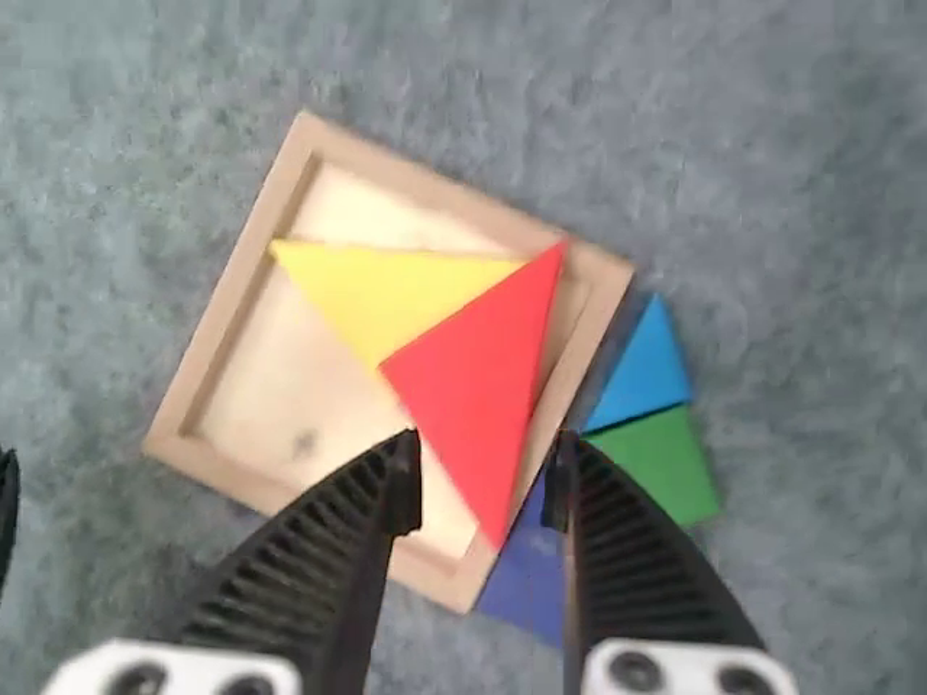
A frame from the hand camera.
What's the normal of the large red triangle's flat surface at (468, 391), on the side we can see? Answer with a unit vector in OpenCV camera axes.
[-0.14, -0.07, -0.99]
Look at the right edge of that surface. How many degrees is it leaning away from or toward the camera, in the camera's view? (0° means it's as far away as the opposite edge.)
Toward the camera by 8°
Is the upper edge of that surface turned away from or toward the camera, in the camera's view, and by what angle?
0°
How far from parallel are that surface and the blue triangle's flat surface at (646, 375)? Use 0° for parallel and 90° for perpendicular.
3°
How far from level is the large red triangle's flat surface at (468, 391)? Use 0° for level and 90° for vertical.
4°
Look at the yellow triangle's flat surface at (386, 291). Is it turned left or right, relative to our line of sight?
Left
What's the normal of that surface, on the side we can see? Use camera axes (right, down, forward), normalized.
[-0.14, -0.01, -0.99]
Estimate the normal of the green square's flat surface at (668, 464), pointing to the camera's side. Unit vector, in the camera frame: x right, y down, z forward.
[-0.10, 0.00, -0.99]
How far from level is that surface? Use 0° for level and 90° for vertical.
2°
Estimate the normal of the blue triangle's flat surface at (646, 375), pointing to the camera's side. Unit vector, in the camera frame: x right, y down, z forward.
[-0.11, -0.02, -0.99]
